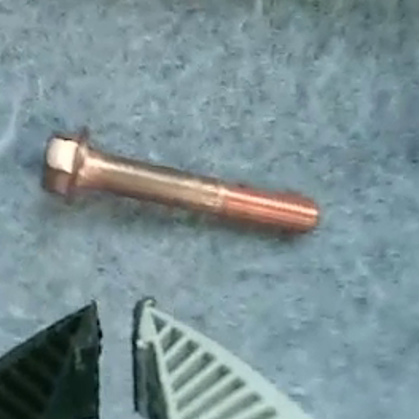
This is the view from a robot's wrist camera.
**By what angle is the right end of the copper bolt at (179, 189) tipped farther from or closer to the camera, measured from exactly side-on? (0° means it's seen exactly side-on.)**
farther from the camera by 7 degrees

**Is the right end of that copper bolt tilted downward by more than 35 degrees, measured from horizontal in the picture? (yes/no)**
no

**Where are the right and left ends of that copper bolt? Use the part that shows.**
(317, 222) and (44, 158)

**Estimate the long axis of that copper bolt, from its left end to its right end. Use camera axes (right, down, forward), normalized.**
[0.96, 0.23, 0.16]

